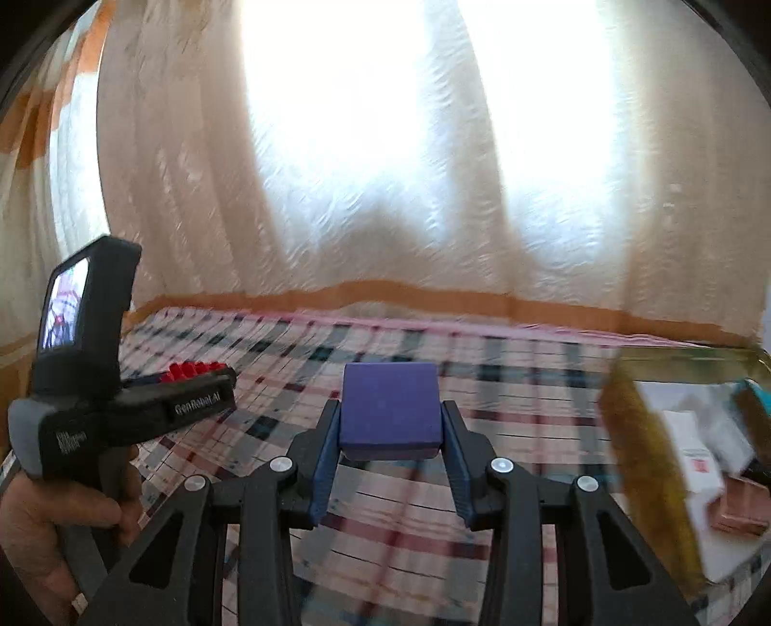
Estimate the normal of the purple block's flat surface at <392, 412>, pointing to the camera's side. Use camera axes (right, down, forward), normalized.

[-0.04, -0.69, -0.73]

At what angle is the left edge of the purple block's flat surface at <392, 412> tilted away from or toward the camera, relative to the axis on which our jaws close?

2 degrees away.

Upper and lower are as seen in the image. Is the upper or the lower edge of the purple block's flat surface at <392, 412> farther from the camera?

Upper.

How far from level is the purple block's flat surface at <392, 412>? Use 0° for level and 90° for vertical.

20 degrees.

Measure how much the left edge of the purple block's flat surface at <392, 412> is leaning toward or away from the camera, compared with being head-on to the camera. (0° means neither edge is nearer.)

1 degree away.

